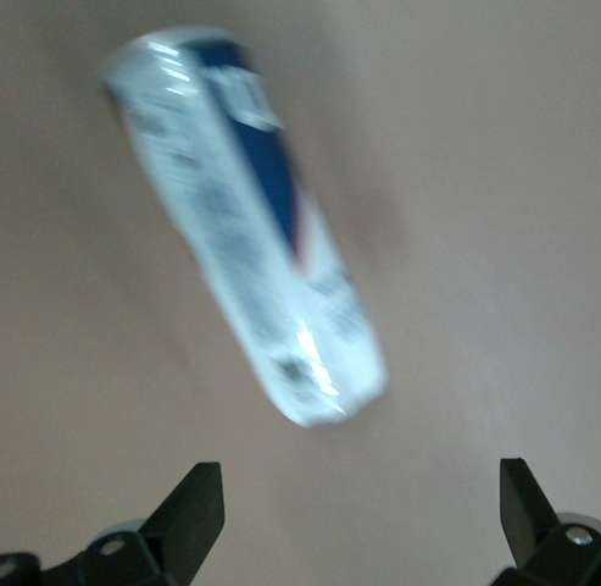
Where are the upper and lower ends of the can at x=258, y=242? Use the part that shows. x=149, y=34 and x=351, y=415
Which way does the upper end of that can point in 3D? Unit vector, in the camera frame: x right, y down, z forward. x=-0.45, y=-0.87, z=-0.20
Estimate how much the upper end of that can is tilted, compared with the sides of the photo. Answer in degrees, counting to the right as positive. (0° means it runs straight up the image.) -28
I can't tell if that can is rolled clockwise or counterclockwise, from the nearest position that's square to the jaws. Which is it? CCW
